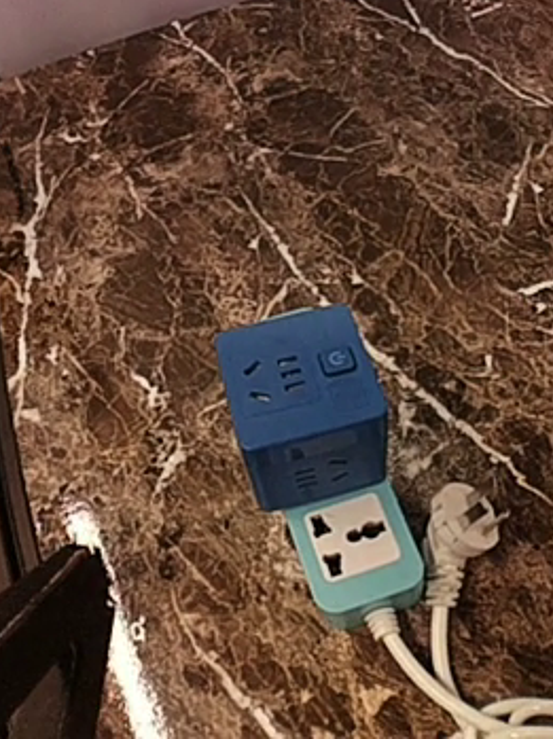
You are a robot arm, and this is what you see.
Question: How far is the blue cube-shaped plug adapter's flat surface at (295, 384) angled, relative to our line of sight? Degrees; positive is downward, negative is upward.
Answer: -33

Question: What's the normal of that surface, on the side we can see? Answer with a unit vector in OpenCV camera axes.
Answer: [-0.07, -0.56, -0.83]

